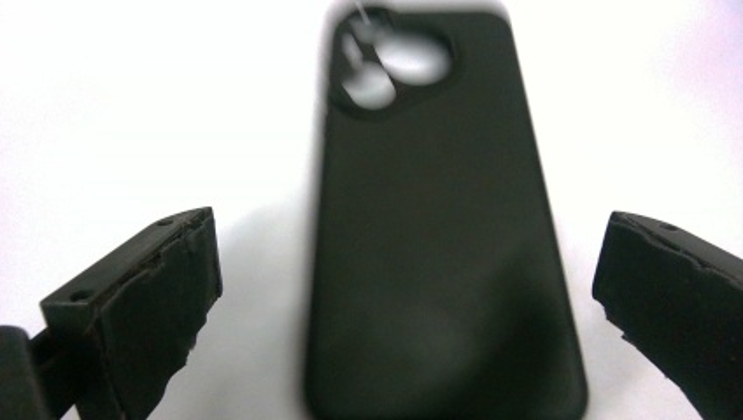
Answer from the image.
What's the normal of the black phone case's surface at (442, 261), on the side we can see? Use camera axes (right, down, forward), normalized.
x=-0.03, y=-0.44, z=-0.90

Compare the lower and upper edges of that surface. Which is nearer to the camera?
lower

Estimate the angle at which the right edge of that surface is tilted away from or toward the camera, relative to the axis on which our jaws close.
toward by 2 degrees

